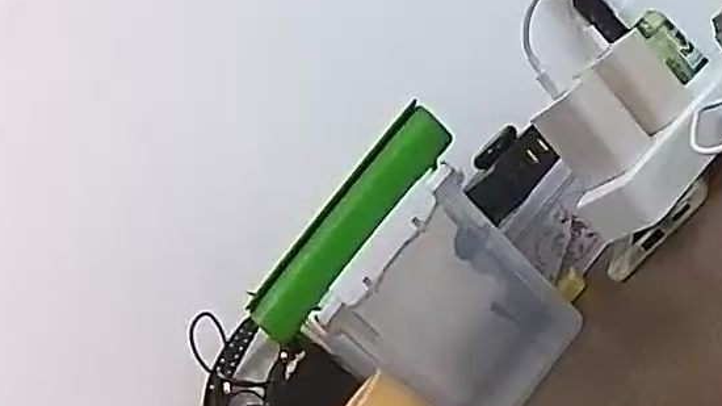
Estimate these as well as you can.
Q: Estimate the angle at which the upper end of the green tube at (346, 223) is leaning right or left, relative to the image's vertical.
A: 39 deg right.
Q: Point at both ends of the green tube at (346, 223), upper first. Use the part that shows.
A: (436, 118) and (261, 332)
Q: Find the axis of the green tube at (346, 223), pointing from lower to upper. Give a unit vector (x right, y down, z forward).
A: x=0.67, y=-0.74, z=0.02
